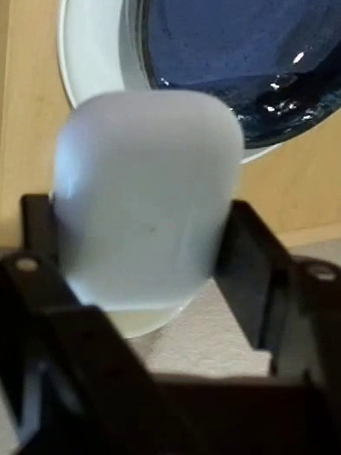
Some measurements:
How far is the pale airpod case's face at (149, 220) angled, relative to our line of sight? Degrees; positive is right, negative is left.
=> 18
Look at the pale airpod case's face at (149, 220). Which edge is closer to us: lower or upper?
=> The upper edge
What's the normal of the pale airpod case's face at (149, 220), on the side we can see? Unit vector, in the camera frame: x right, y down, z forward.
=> (0.30, 0.45, -0.84)
